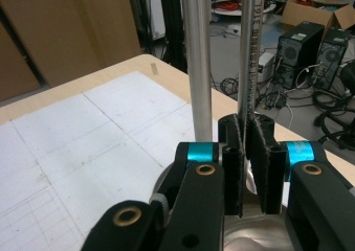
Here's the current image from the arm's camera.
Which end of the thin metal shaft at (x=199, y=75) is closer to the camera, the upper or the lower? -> Upper.
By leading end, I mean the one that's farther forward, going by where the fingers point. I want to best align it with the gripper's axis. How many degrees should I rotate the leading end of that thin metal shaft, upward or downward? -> Turn it 69° up.
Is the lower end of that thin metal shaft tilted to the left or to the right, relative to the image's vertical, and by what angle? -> 4° right.
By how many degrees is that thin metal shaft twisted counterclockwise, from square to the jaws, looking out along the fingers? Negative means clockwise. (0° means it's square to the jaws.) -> 1
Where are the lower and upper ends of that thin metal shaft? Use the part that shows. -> (x=204, y=141) and (x=195, y=0)
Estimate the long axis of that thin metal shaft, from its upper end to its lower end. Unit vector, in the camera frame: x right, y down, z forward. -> [0.12, 0.78, 0.62]
